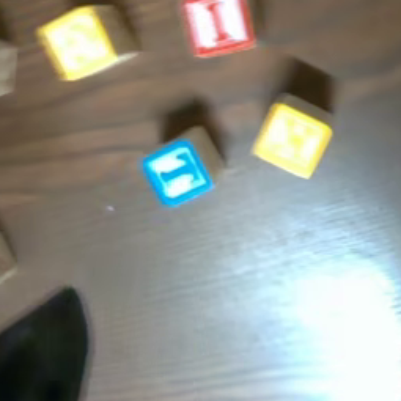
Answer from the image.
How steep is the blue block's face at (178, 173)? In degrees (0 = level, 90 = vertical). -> 1 degree.
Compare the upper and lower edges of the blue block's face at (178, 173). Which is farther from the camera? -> Lower.
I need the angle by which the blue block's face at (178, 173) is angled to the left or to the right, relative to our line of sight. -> Left by 19 degrees.
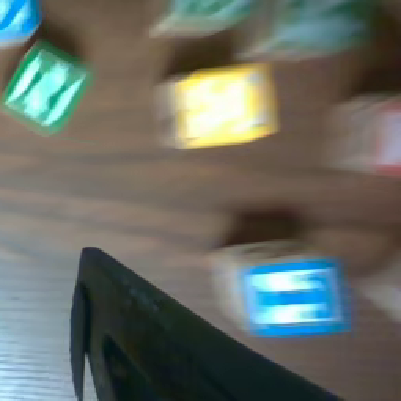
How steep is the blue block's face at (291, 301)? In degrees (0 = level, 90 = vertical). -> 2 degrees.
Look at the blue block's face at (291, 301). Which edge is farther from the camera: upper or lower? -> Lower.
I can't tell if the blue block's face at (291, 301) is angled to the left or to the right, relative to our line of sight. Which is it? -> Right.
